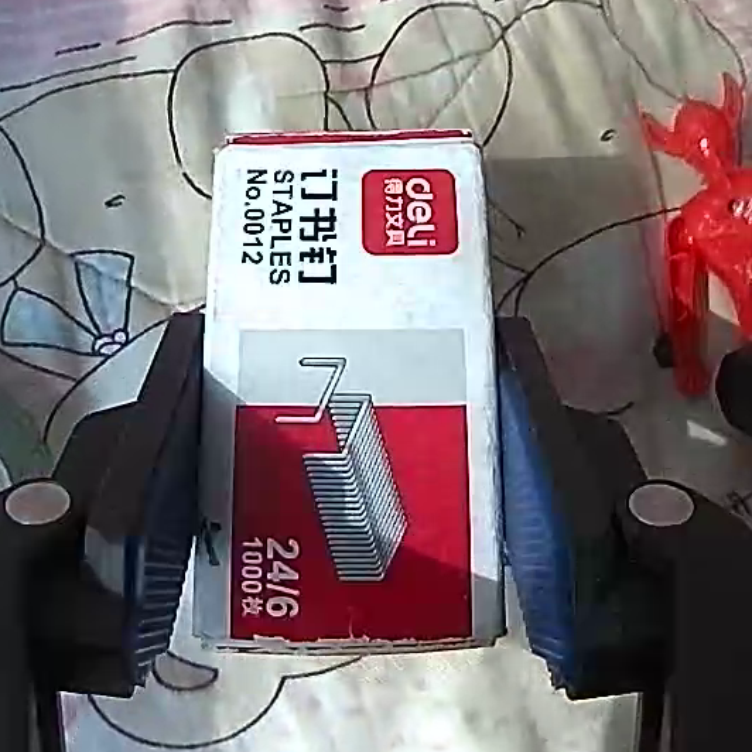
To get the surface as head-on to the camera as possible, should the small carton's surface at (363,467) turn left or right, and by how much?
Turn it 1 degree left
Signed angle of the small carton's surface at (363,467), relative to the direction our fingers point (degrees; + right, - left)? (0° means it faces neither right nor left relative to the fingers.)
-1
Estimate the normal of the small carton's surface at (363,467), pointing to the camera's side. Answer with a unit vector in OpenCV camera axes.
x=0.03, y=-0.12, z=-0.99
